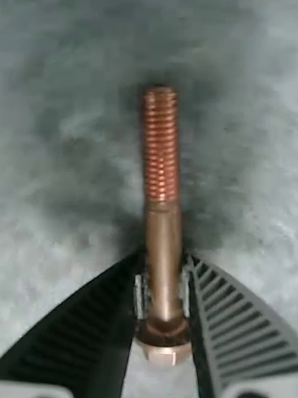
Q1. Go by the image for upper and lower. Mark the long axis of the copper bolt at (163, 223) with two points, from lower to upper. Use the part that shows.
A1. (167, 364) and (159, 87)

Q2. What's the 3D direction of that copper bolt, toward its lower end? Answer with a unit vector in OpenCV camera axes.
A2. x=0.04, y=0.94, z=0.33

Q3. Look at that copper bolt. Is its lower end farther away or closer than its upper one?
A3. Farther away

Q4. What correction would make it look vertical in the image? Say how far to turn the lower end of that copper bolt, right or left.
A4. Turn it 1° left

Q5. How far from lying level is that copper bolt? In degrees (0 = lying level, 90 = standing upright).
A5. 3°

